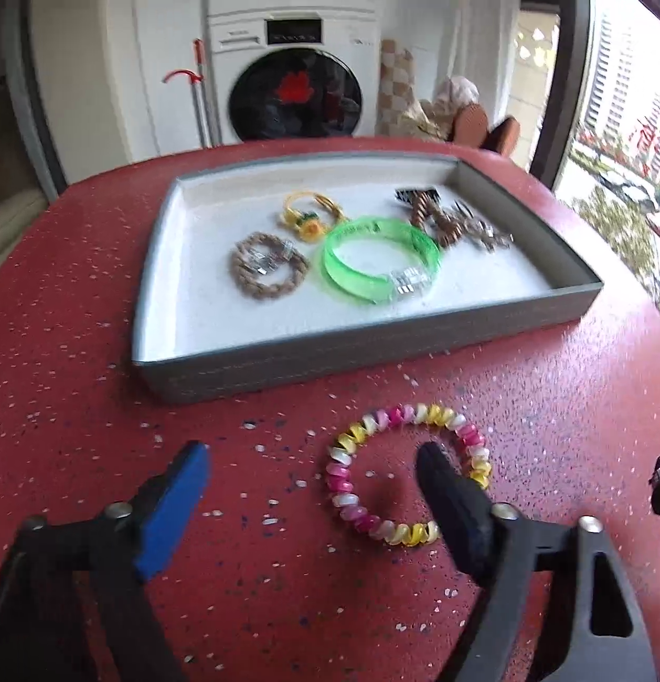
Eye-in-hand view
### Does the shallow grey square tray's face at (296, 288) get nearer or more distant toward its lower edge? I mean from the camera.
Nearer.

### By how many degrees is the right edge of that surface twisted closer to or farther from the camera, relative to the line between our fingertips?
2 degrees closer.

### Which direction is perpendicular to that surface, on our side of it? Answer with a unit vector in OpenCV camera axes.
x=0.03, y=-0.62, z=-0.78

